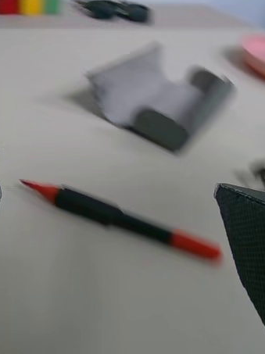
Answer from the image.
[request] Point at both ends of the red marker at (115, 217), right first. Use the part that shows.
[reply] (220, 256) and (20, 181)
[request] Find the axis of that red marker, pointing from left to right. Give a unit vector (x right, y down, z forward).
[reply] [0.94, 0.33, 0.00]
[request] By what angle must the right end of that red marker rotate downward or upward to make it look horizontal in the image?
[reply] Turn it 20° up.
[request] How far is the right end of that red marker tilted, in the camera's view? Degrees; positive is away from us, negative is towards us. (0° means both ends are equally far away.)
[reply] 0
